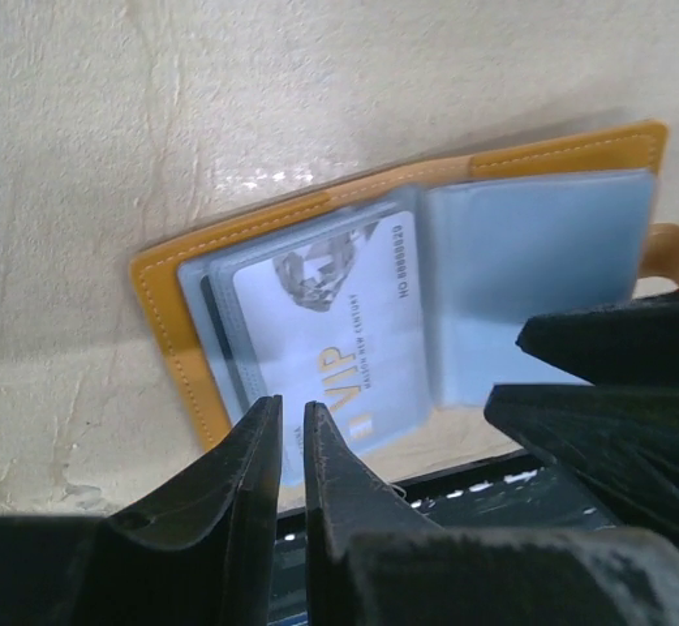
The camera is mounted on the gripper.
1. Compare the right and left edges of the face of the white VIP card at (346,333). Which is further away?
the right edge
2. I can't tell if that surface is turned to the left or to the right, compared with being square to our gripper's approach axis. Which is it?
to the right
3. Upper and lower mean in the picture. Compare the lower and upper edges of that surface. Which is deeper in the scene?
the lower edge
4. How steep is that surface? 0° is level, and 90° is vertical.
2°
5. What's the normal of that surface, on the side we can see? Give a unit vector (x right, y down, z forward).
[0.38, 0.49, -0.79]
